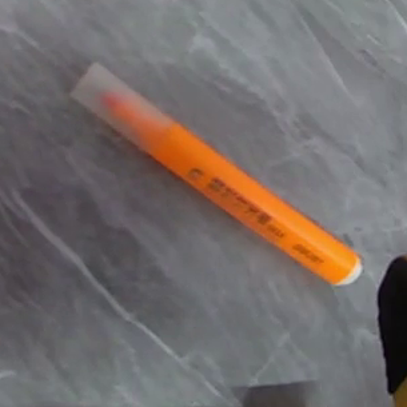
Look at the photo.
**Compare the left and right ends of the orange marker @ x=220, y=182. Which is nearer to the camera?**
The left end

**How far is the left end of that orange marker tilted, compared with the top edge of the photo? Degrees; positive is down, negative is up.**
-36

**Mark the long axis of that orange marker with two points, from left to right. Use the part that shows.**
x=82, y=78 and x=358, y=277

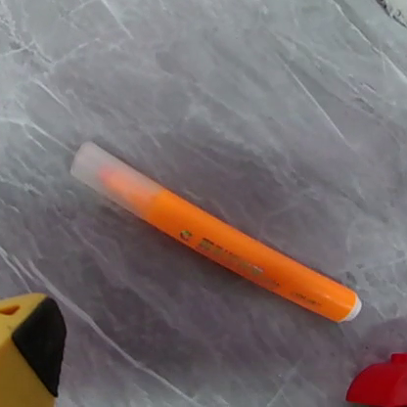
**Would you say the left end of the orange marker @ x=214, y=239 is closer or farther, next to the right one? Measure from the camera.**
Closer

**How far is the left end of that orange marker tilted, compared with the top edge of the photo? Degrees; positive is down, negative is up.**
-30

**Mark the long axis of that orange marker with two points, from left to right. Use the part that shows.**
x=76, y=153 and x=358, y=313

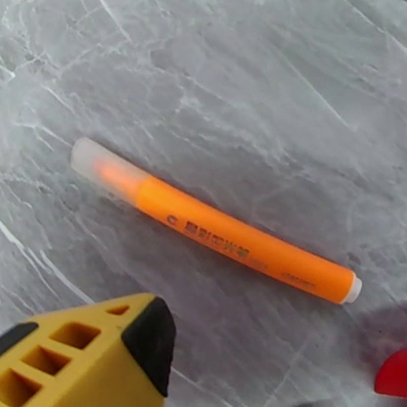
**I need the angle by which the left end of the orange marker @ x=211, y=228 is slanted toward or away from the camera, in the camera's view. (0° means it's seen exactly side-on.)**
3° away from the camera

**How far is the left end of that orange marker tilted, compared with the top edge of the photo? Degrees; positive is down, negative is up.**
-27

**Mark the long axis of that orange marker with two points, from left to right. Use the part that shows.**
x=74, y=147 and x=358, y=294

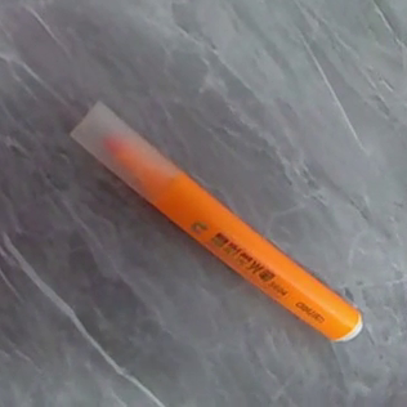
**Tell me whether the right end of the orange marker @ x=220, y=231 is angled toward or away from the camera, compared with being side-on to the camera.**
Away from the camera

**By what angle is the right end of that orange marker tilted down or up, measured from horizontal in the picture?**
39° down

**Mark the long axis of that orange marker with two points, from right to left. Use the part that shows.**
x=356, y=336 and x=87, y=114

